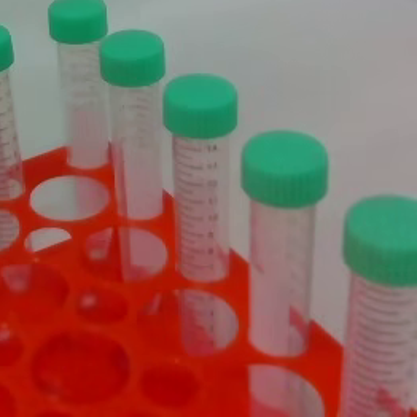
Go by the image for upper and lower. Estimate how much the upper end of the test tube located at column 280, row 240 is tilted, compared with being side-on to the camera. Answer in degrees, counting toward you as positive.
48

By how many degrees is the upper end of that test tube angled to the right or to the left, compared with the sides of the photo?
1° to the right

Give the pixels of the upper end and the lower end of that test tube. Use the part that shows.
column 283, row 130 and column 278, row 355

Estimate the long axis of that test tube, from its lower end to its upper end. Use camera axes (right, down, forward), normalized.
(-0.01, -0.70, -0.71)

